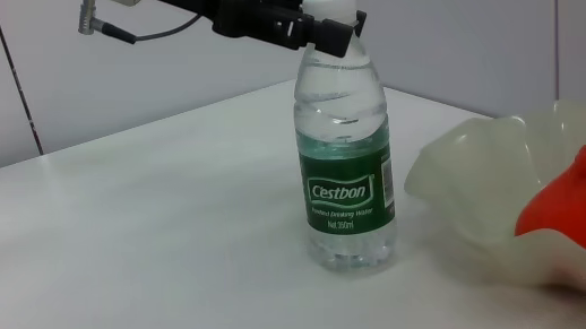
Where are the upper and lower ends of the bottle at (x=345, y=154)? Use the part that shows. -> (x=336, y=36) and (x=354, y=270)
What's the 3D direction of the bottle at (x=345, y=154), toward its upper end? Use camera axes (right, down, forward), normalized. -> x=-0.09, y=-0.96, z=-0.27
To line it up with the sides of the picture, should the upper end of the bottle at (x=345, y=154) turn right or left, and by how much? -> turn it 4° right
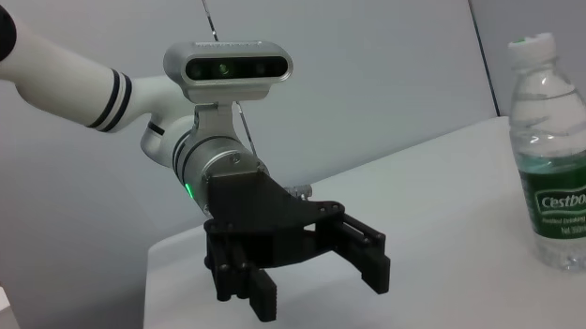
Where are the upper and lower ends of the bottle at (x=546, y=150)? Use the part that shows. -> (x=535, y=35) and (x=558, y=270)
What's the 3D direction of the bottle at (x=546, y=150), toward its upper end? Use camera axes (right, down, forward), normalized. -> x=-0.14, y=-0.97, z=-0.18
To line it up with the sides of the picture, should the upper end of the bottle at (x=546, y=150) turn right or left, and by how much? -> turn it 6° right
